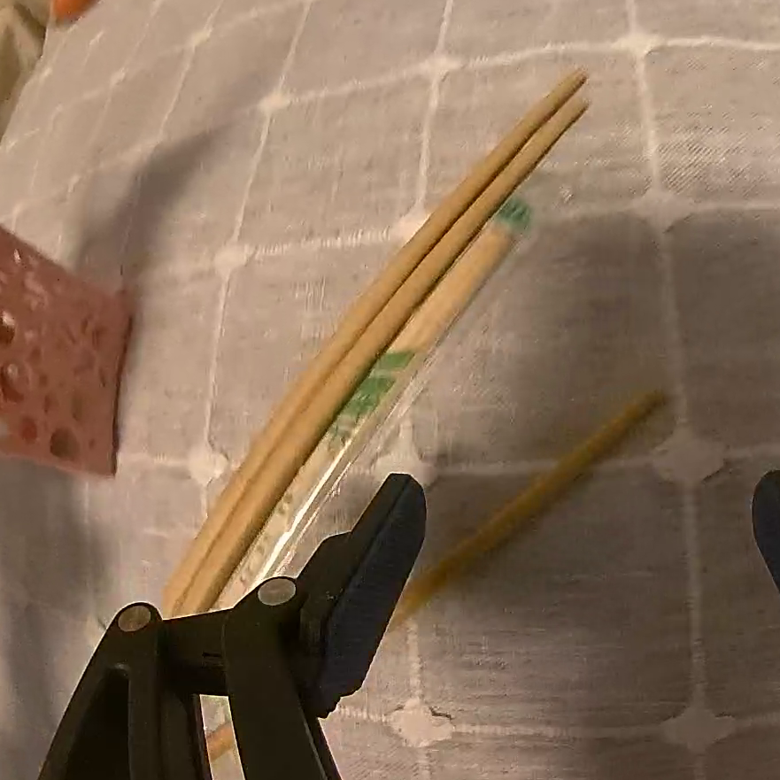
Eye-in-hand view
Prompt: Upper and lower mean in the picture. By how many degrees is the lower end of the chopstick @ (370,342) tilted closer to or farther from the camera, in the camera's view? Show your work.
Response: Ends: lower (184,621); upper (596,88)
Axis, upper to lower (right, down, forward): x=-0.61, y=0.79, z=0.07
Result: 3° farther.

